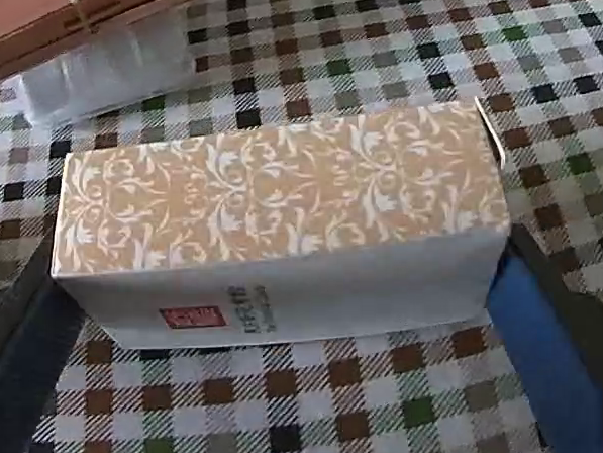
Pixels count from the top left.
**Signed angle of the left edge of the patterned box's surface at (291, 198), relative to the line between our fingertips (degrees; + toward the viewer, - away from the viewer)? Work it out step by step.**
Normal (right, down, forward): [-0.08, -0.38, -0.92]
Line between the fingertips: [1.00, 0.00, 0.03]
Result: -6

